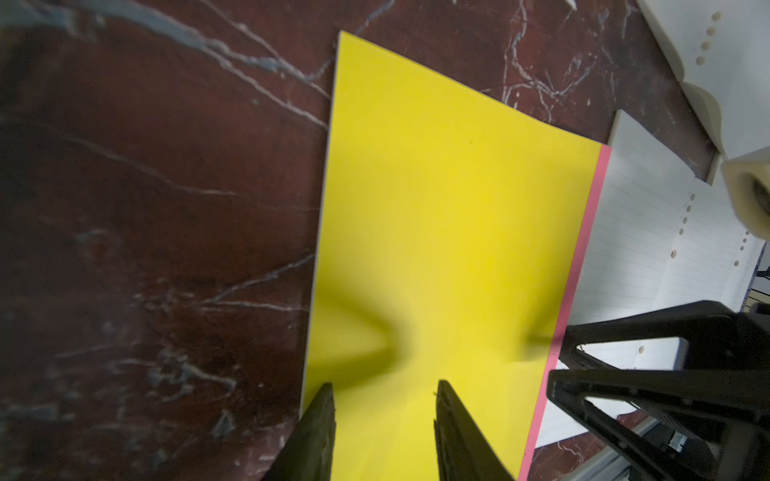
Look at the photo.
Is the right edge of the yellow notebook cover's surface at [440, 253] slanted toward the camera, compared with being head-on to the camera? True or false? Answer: false
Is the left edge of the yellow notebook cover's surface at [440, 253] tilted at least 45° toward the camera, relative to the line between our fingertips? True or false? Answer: false
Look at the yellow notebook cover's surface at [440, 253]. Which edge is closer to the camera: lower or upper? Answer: upper
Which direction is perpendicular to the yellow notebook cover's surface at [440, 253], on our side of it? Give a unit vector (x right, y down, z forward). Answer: (0.46, 0.19, -0.87)
